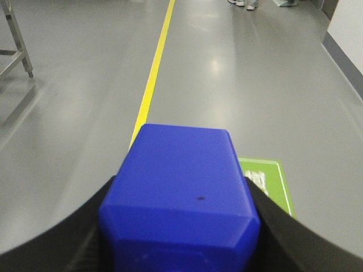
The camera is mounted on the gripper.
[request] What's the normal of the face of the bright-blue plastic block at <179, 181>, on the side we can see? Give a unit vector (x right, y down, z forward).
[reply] [0.03, -0.90, -0.43]
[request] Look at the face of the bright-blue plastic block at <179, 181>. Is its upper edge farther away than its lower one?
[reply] yes
